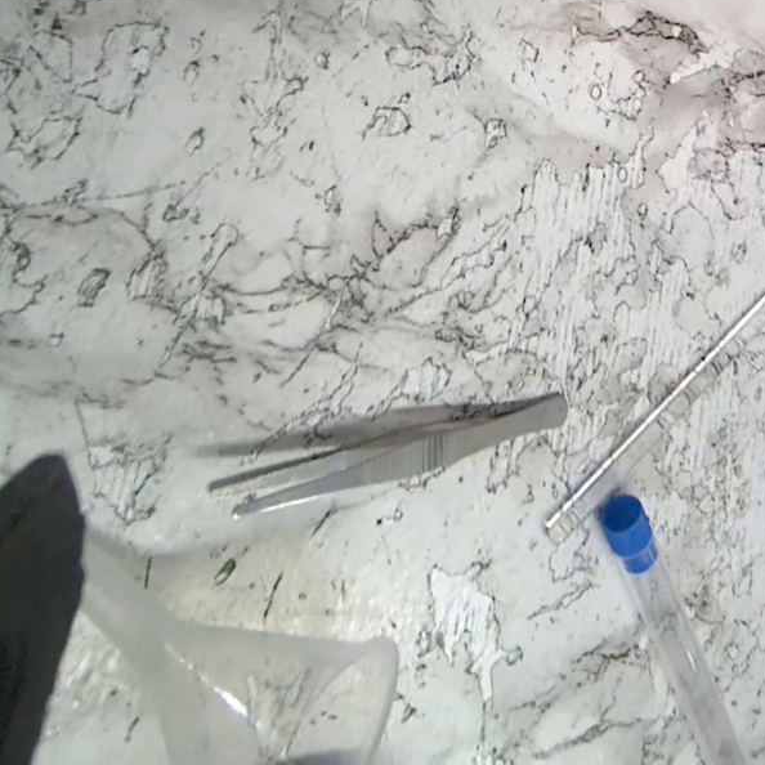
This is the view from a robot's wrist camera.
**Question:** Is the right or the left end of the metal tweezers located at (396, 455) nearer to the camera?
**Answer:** left

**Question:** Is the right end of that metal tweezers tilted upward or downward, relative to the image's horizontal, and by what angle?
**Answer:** 16° up

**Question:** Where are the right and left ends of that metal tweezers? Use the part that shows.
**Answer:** (567, 407) and (210, 507)

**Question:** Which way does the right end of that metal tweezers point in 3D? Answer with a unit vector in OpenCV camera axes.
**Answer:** x=0.84, y=-0.14, z=0.52

